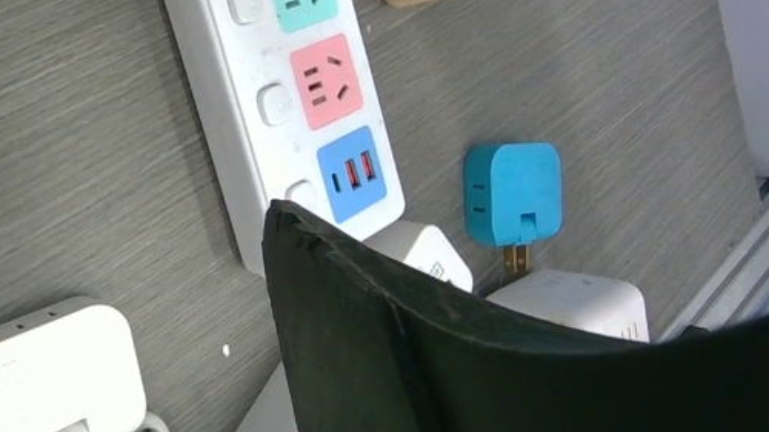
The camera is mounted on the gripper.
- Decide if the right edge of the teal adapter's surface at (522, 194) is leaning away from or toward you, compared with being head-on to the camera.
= Away from me
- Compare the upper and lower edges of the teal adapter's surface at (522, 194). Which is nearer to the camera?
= The upper edge
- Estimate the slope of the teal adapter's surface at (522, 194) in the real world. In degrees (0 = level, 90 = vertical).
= 3°
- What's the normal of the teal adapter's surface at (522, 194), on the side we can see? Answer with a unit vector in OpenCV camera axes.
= [0.74, 0.12, -0.66]
